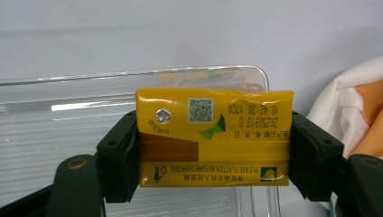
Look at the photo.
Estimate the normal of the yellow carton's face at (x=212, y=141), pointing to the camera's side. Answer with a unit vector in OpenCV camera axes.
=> x=0.00, y=0.20, z=-0.98
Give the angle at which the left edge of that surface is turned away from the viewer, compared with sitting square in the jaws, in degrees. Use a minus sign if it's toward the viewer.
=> 0
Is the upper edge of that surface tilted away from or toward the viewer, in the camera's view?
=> toward
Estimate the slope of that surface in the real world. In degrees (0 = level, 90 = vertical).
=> 14°
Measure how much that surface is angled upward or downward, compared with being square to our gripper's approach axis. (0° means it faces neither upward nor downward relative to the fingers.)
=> up by 6°
